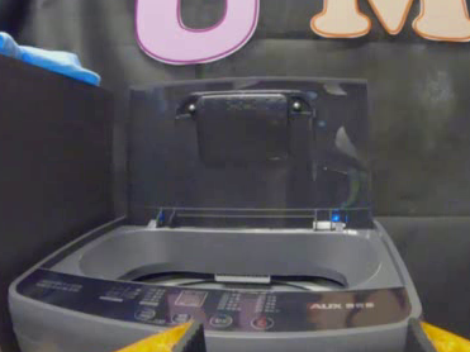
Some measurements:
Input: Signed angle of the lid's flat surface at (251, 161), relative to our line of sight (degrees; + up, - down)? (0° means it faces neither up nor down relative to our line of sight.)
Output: 0
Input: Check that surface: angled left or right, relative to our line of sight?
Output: left
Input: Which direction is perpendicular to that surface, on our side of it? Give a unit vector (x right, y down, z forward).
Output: (-0.19, 0.04, -0.98)
